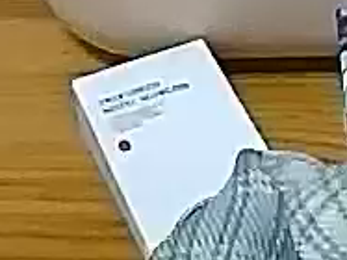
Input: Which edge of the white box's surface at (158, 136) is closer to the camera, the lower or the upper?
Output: Lower.
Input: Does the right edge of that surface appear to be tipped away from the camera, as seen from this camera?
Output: No.
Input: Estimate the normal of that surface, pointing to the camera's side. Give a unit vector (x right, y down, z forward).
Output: [-0.20, -0.68, -0.71]
